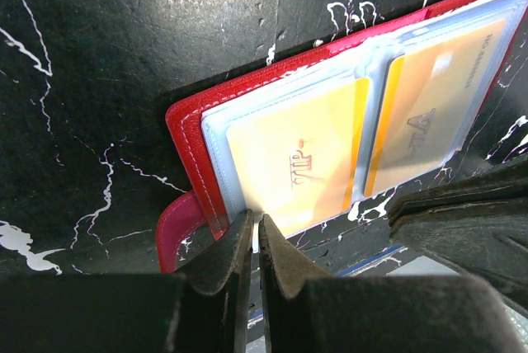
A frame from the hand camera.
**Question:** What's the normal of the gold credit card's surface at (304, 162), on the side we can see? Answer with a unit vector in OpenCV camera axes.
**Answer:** x=0.43, y=0.65, z=-0.63

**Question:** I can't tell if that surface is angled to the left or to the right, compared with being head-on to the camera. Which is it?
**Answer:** Right.

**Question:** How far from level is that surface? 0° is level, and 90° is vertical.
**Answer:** 2 degrees.

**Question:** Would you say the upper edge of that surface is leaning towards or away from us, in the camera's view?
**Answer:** Towards.

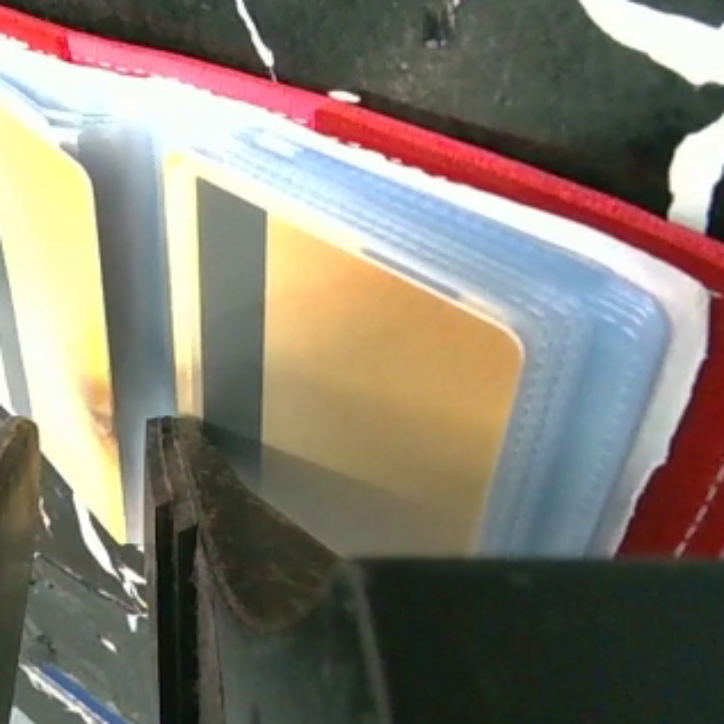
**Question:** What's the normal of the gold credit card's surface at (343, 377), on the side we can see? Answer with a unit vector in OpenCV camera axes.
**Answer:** x=-0.62, y=0.46, z=-0.63

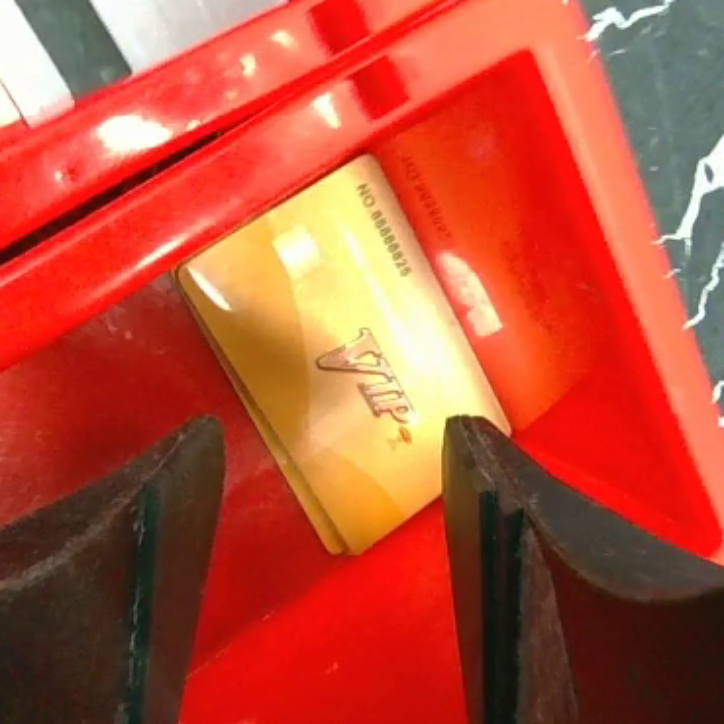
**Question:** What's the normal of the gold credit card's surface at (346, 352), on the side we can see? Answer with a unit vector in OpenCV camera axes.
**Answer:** x=0.35, y=0.20, z=-0.92

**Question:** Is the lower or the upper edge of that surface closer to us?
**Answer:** Upper.

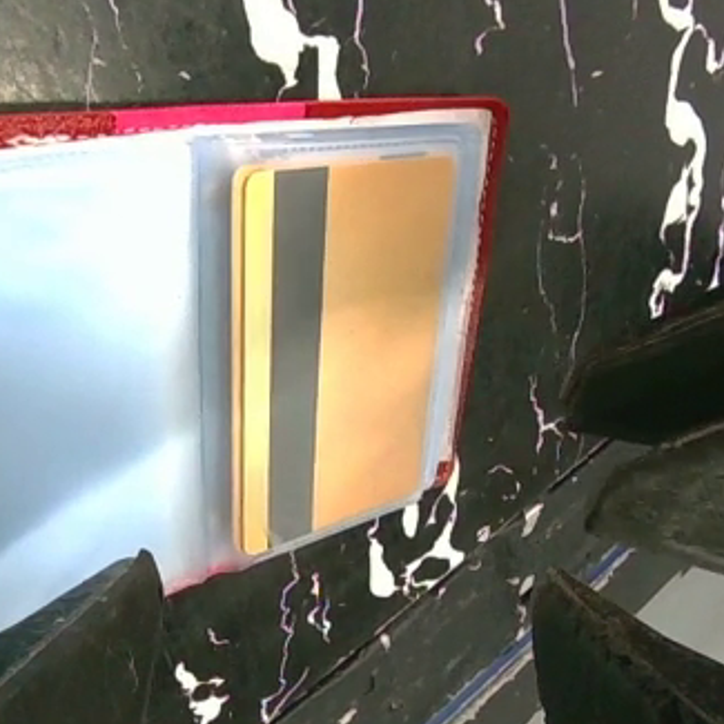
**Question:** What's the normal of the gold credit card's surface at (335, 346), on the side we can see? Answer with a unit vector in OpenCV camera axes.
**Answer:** x=0.68, y=0.32, z=-0.67

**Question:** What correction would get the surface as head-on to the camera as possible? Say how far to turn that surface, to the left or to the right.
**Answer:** Turn it 44 degrees left.

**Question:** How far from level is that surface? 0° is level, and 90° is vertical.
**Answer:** 1 degree.

